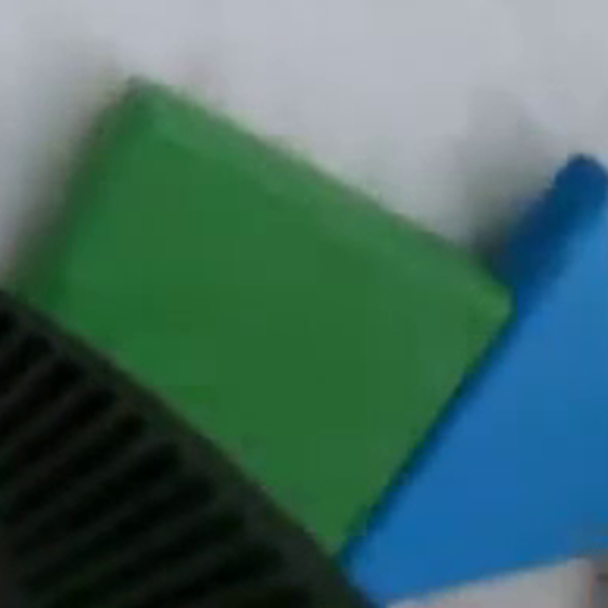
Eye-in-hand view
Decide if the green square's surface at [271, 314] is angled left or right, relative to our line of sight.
Right
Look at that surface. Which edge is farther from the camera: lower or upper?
Lower
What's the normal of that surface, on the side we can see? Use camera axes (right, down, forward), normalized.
[0.19, 0.38, -0.90]
